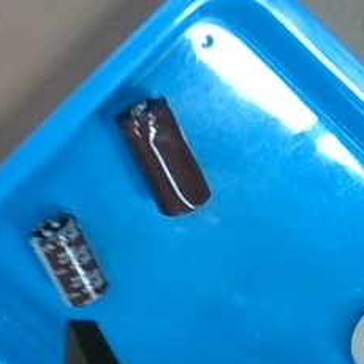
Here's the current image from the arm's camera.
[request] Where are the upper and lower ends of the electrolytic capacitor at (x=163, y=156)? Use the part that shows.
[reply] (x=137, y=103) and (x=190, y=211)
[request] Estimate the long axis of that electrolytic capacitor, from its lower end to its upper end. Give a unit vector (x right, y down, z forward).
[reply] x=-0.37, y=-0.85, z=-0.38
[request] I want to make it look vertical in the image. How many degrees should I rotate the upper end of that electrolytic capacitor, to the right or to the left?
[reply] turn it 26° right
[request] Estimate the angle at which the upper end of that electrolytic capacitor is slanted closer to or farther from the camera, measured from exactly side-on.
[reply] 20° closer
